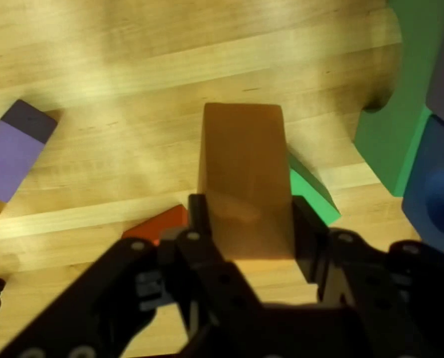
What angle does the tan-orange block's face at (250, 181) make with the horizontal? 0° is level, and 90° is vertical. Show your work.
Normal (right, down, forward): x=0.12, y=-0.33, z=-0.94
Up: x=0.07, y=0.57, z=-0.82
Result: 55 degrees
